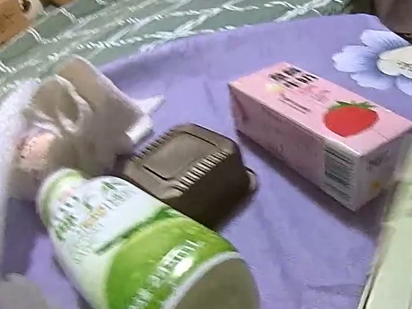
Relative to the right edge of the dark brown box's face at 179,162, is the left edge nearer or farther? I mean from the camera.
Farther.
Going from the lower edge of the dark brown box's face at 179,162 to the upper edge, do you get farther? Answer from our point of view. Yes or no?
Yes.
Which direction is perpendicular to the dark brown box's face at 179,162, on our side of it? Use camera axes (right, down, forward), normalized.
[-0.21, -0.80, -0.57]
